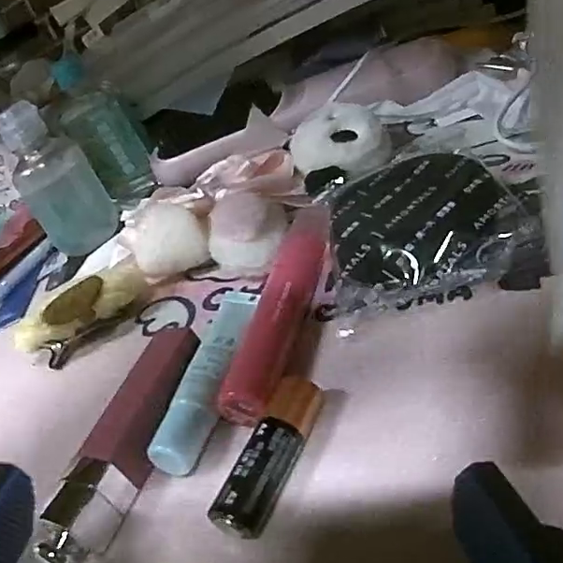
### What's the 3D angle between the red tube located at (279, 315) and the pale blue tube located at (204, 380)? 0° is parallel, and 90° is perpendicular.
4°

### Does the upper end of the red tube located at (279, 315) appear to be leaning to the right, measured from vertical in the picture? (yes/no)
yes

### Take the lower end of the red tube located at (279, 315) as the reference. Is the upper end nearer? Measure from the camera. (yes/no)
no

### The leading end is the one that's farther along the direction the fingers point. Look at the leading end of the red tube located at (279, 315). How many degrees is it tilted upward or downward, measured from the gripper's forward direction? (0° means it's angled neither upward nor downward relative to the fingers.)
upward by 30°

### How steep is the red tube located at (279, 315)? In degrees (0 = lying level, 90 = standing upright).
1°

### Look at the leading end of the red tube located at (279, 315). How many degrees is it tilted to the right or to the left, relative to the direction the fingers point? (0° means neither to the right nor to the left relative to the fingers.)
to the right by 20°

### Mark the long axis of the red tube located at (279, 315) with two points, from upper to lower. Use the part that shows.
(321, 206) and (236, 424)

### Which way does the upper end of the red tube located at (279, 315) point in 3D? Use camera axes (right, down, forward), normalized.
[0.26, -0.63, 0.73]

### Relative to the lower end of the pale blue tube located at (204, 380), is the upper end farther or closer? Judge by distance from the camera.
farther

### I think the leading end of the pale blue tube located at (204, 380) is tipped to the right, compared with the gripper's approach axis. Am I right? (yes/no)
yes

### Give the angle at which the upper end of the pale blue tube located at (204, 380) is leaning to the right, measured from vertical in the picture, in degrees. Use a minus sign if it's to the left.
23

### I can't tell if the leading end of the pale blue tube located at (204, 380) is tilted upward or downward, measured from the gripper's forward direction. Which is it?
upward

